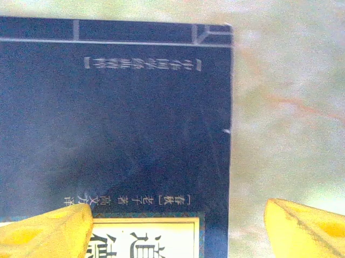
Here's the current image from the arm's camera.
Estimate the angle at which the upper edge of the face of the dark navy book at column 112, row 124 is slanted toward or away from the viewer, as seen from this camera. 5 deg toward
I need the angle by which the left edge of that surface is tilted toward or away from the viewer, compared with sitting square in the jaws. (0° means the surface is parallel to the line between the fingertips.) 6 deg toward
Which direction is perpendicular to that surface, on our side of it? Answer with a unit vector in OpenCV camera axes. x=0.08, y=0.11, z=-0.99
